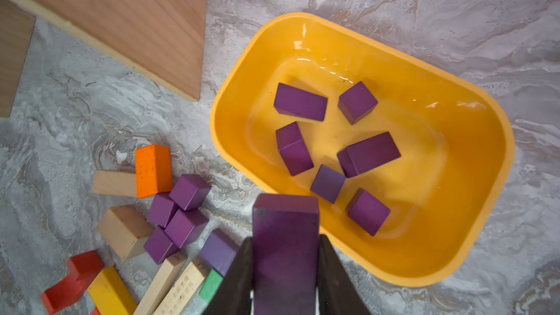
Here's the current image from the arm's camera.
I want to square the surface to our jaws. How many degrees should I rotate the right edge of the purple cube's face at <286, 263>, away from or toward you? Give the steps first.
Normal (right, down, forward): x=-0.07, y=0.24, z=-0.97
Line between the fingertips: x=1.00, y=0.01, z=-0.01
Result: turn it 3° away from me
